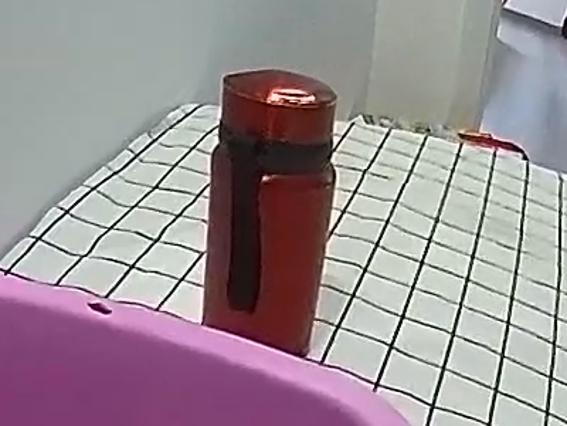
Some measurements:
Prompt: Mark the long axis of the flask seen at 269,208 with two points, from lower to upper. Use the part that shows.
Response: 255,348 and 278,69

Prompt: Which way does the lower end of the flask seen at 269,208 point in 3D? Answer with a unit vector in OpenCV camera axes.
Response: x=-0.12, y=0.91, z=0.39

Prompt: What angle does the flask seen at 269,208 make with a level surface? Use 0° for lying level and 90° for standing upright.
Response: 86 degrees

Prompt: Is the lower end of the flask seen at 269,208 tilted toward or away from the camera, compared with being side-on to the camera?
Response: away

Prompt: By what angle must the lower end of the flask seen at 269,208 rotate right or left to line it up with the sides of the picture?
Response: turn it right by 5 degrees

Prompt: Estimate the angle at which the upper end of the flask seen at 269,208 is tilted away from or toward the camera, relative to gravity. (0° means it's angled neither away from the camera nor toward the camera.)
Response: away by 4 degrees

